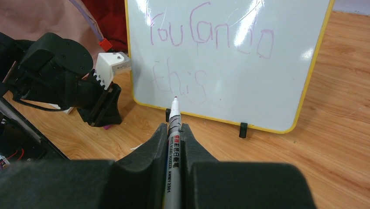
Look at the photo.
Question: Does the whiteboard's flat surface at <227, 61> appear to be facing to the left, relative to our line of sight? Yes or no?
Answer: yes

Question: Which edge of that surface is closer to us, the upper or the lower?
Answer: upper

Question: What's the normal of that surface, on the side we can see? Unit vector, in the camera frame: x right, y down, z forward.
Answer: (-0.37, 0.36, -0.86)

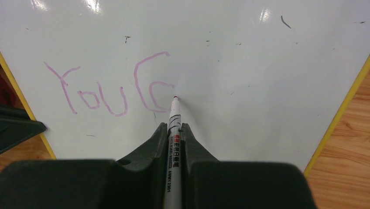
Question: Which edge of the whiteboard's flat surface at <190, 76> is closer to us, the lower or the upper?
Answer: upper

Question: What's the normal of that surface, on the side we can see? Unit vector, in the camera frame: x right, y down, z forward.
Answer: (-0.08, 0.52, -0.85)

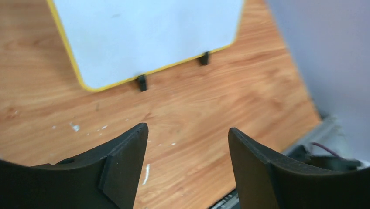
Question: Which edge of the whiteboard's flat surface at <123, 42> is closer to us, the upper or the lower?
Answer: upper

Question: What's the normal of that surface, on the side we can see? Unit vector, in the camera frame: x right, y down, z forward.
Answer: (0.61, 0.55, -0.57)

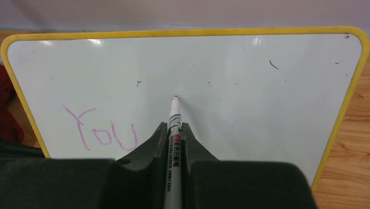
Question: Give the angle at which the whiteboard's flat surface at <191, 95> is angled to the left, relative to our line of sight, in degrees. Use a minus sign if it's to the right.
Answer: 0

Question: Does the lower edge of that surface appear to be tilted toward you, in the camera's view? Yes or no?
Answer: no

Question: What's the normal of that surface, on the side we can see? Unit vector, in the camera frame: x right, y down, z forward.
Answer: (-0.04, 0.40, -0.91)

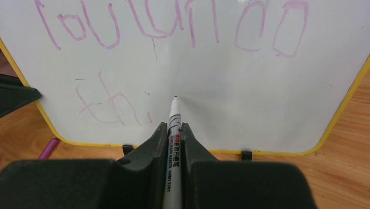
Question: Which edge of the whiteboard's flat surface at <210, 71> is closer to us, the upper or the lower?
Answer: upper

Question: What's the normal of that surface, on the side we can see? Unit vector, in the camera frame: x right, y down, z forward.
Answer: (-0.12, 0.60, -0.79)

